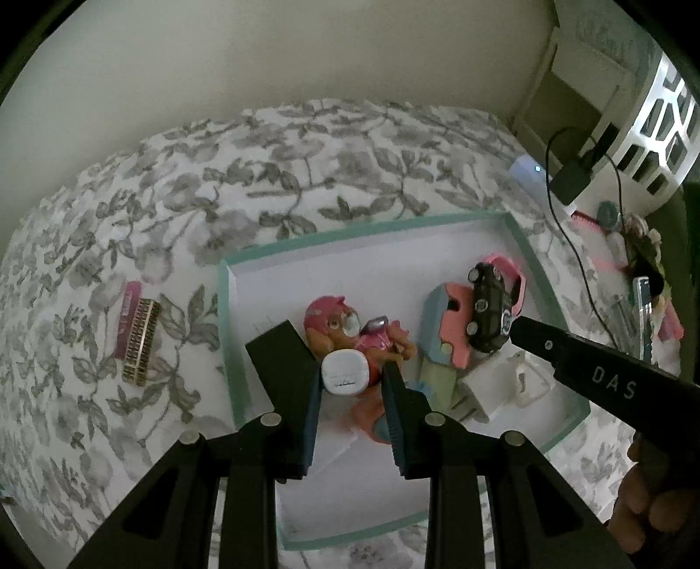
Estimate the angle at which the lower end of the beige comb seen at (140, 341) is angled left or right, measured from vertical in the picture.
11 degrees left
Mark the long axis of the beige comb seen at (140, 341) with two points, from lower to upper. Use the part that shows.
(133, 384) and (149, 298)
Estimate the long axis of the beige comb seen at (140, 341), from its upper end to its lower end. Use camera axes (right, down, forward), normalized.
x=-0.03, y=0.90, z=-0.43
